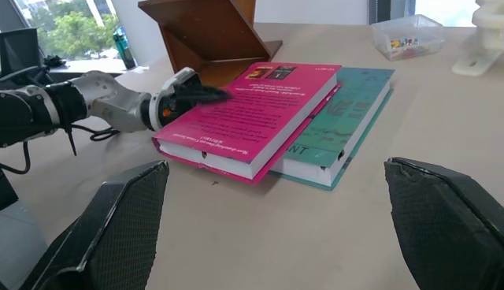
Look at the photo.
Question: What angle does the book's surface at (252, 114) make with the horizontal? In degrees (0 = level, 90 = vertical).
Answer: 1°

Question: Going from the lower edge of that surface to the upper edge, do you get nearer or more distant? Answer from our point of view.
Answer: more distant

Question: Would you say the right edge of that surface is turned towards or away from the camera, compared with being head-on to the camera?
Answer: towards

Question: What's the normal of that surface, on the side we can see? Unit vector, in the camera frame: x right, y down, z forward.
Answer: [-0.21, -0.79, -0.58]

